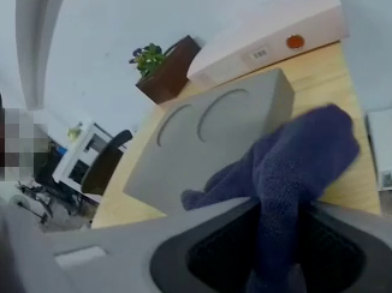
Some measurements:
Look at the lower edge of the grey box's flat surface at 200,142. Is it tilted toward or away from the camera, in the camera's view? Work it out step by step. Normal (right, down, forward): x=-0.70, y=-0.50, z=-0.50
Result: toward
